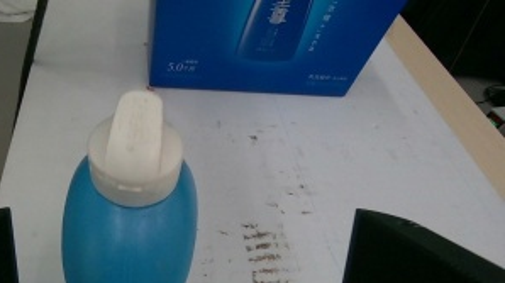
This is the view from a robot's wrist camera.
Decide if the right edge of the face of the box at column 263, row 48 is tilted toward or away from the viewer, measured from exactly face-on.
away
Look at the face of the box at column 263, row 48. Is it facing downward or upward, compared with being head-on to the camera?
down
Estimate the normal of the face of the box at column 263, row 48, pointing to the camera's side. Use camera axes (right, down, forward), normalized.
(0.19, 0.71, -0.68)
